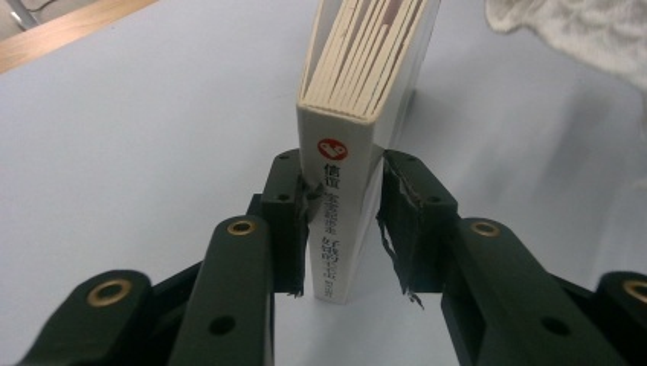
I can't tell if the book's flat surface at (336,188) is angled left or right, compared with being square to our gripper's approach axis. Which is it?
left
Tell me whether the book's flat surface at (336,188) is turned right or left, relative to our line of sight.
left
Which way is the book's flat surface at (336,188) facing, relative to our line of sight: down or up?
down
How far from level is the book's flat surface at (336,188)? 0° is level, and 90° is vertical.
81°
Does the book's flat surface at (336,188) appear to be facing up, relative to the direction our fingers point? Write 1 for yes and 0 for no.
0
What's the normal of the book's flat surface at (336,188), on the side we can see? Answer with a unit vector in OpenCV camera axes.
[-0.20, 0.71, -0.68]
